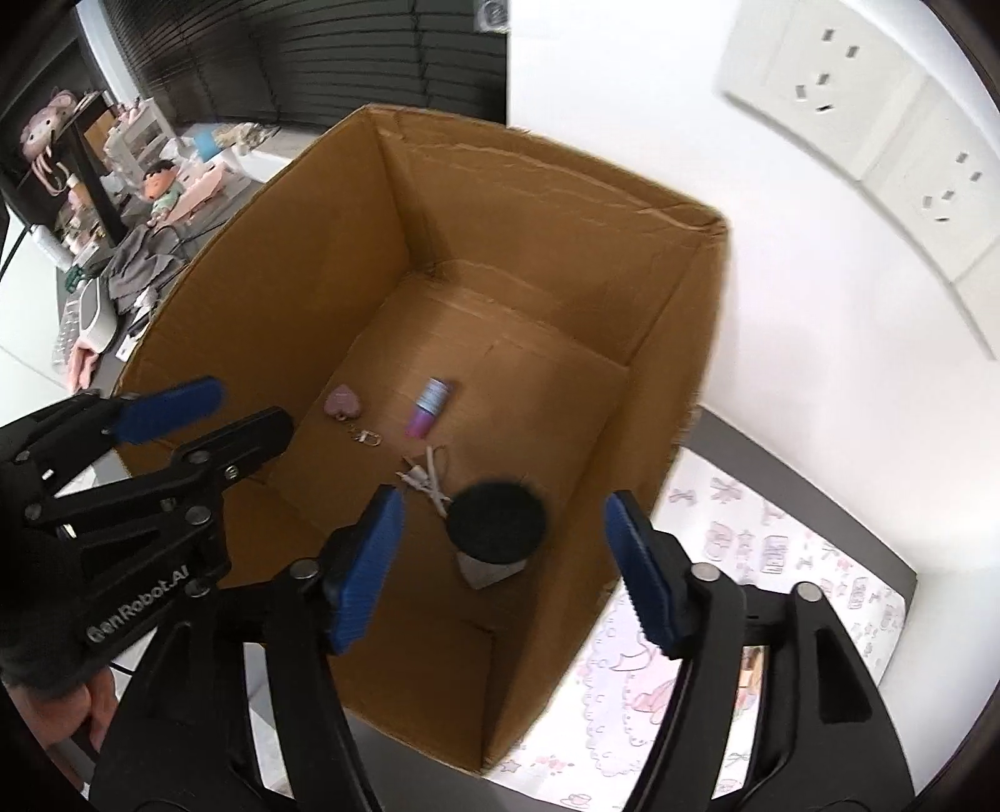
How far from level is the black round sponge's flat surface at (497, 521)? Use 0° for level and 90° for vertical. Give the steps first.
Normal (right, down, forward): [0.02, -0.46, -0.89]
Up: [0.01, -0.29, -0.96]
Result: 10°

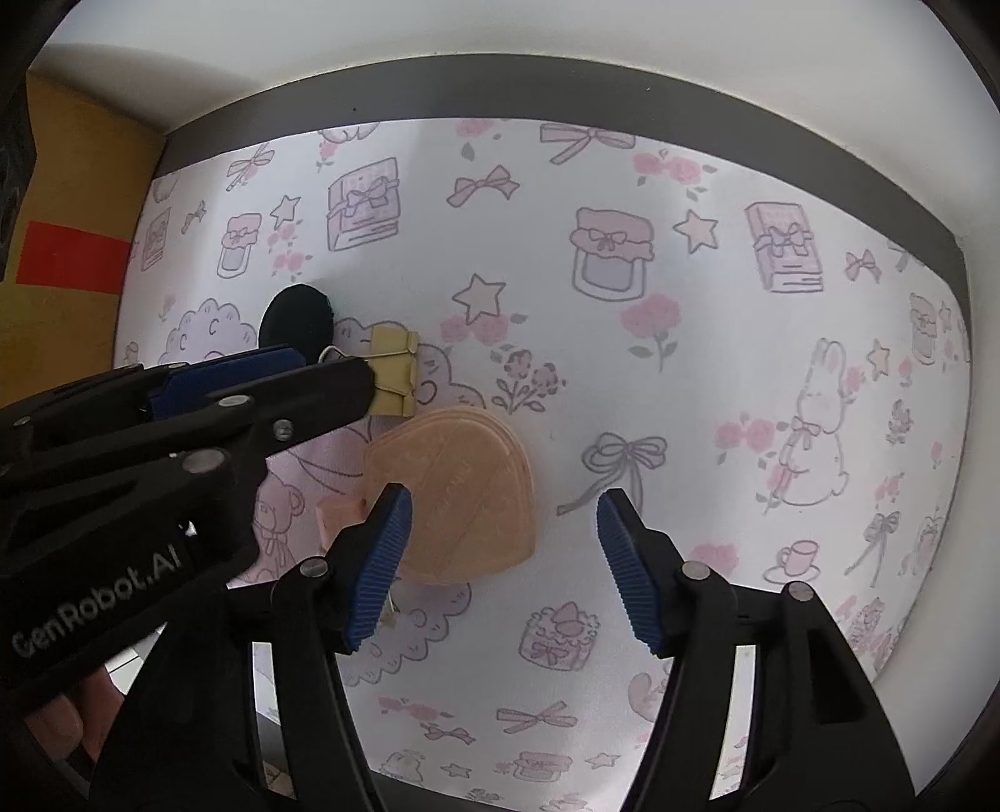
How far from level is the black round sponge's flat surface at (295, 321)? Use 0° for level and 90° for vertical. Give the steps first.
Normal (right, down, forward): [-0.10, -0.01, -0.99]
Up: [-0.15, 0.05, -0.99]
Result: 4°

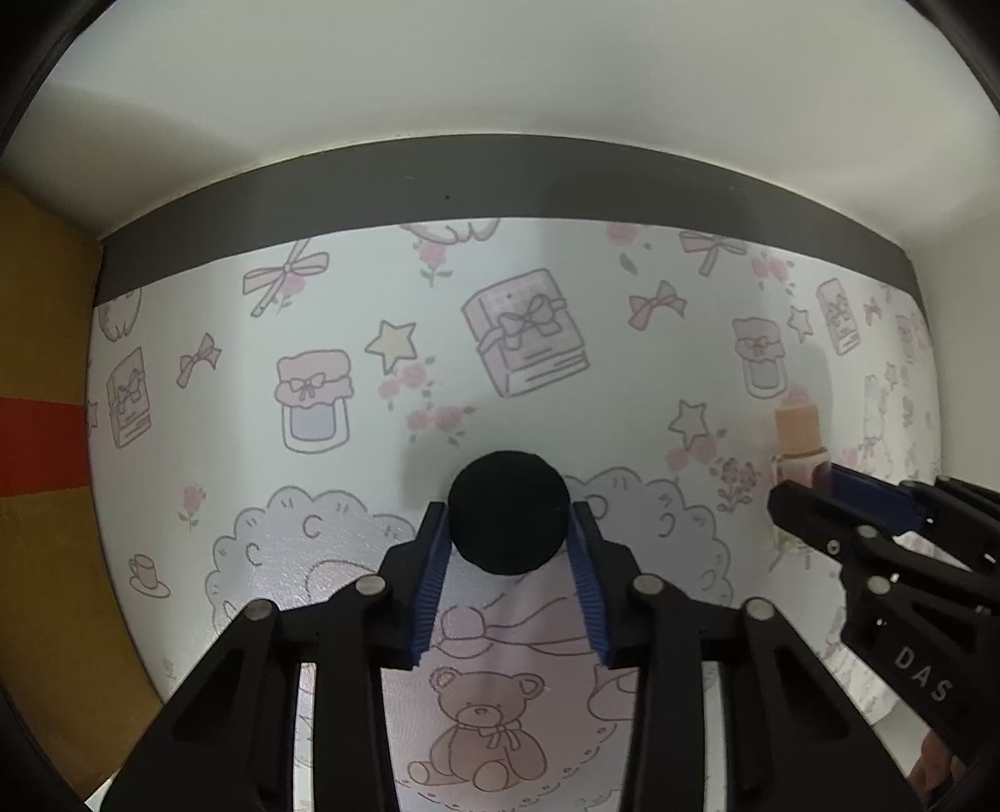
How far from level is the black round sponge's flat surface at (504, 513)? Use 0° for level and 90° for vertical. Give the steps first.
Normal (right, down, forward): [0.04, -0.10, -0.99]
Up: [0.07, -0.09, -0.99]
Result: 2°

